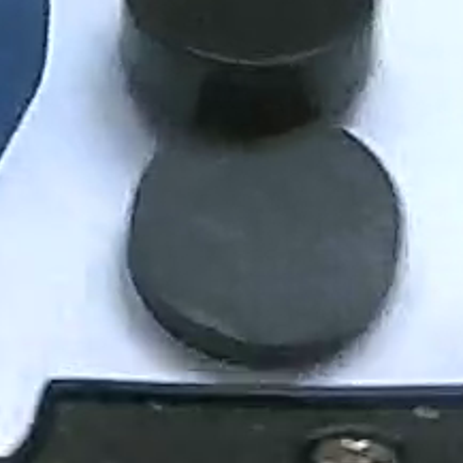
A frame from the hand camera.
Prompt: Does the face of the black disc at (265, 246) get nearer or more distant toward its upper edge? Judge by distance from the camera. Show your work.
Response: Normal (right, down, forward): (0.07, -0.40, -0.91)
Result: more distant

